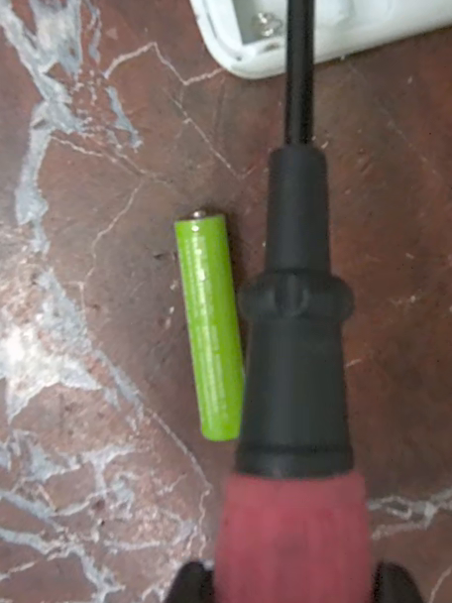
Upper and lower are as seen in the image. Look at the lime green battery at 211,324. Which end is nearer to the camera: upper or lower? Upper
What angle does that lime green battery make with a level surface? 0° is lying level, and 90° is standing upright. 0 degrees
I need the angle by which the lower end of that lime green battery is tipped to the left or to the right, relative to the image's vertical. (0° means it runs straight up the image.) Right by 8 degrees
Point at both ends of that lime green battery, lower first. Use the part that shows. 227,441 and 195,212
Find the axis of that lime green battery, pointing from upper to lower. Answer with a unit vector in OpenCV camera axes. [0.15, 0.97, 0.19]
